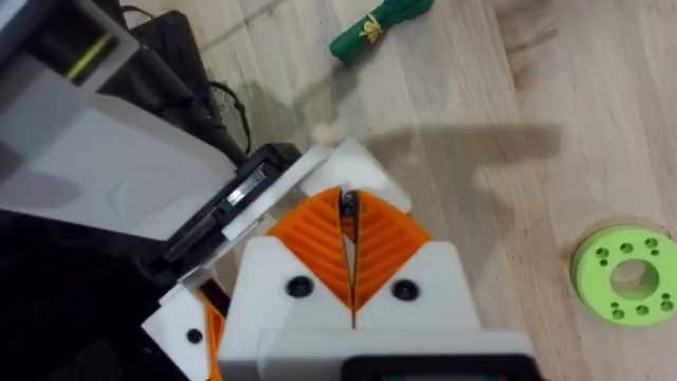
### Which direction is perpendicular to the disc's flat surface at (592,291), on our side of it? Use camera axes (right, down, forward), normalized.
(-0.21, 0.13, -0.97)

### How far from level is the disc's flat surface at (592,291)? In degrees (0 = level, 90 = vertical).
0°.

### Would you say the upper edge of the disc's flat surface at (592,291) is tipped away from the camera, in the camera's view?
No.

